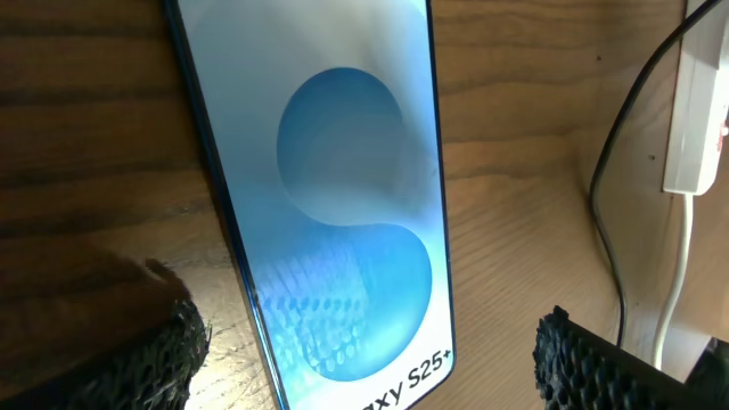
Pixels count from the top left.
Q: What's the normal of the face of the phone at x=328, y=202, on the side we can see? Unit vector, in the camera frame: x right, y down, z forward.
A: [0.60, 0.19, -0.78]
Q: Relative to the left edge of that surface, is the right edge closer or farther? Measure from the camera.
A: Farther.
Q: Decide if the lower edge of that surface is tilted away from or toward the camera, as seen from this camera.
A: Away.
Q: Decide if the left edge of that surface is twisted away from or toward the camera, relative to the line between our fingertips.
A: Toward.
